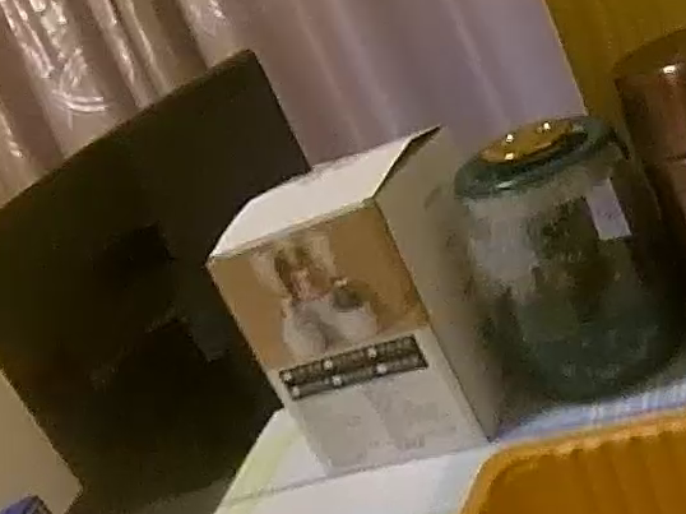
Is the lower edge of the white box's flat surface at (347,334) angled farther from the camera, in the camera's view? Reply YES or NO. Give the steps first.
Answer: Normal (right, down, forward): [-0.39, 0.45, -0.81]
Result: YES
